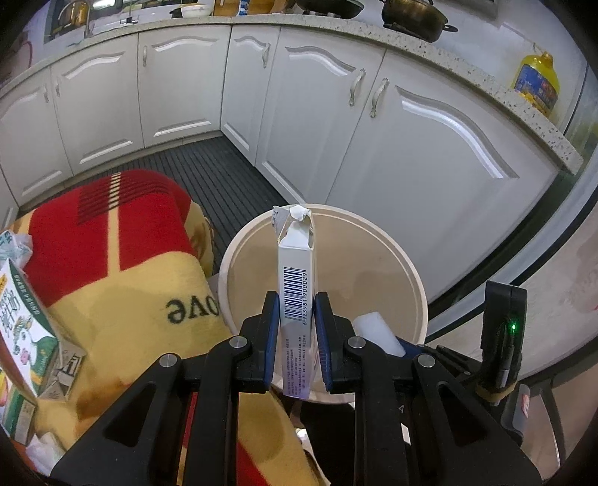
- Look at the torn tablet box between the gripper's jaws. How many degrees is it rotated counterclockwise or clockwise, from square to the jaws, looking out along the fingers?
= 2 degrees CCW
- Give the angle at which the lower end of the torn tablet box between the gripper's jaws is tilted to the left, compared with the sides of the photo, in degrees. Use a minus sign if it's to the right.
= -1
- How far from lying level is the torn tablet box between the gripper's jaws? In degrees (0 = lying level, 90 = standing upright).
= 42 degrees
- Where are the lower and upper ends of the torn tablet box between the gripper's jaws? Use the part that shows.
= column 298, row 399 and column 295, row 205
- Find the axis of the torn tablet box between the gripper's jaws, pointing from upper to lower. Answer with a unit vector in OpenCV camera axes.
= (0.02, 1.00, 0.06)
